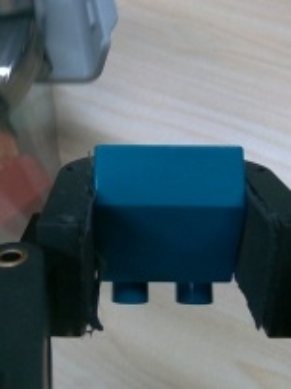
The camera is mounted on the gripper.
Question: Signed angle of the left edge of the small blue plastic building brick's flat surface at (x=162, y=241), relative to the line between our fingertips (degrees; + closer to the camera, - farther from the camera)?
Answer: -2

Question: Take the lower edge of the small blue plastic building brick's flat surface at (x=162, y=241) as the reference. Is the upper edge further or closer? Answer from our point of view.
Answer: Closer.

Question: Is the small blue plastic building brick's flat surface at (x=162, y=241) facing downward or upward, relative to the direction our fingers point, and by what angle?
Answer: 6° downward.

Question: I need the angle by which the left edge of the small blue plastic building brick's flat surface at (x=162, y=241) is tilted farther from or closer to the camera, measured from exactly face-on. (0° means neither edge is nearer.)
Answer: 3° closer to the camera.

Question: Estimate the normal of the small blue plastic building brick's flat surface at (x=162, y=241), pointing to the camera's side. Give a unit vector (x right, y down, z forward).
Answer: x=0.01, y=0.47, z=-0.88

